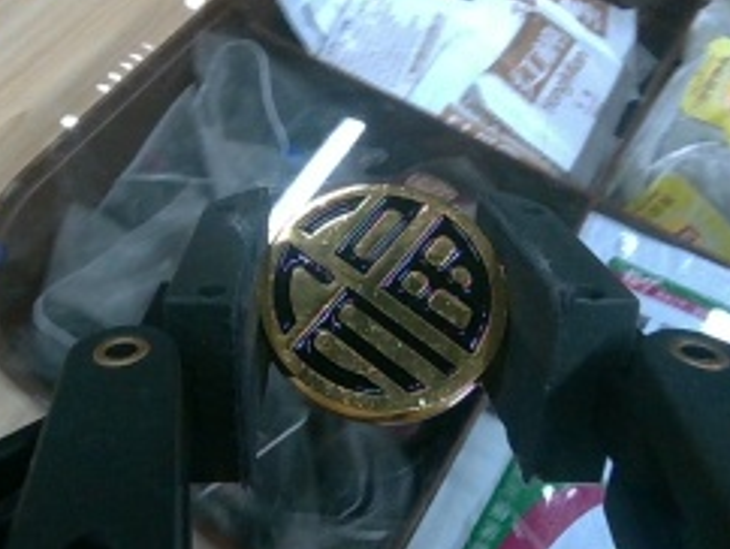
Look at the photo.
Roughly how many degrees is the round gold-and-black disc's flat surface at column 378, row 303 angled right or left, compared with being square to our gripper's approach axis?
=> 5 deg left
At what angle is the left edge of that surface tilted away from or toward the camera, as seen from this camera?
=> 2 deg toward
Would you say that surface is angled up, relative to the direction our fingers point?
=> yes
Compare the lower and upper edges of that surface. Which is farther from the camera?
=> upper
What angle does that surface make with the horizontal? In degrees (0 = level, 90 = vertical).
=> 9 deg
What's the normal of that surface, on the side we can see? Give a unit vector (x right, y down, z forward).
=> (0.01, -0.30, -0.95)
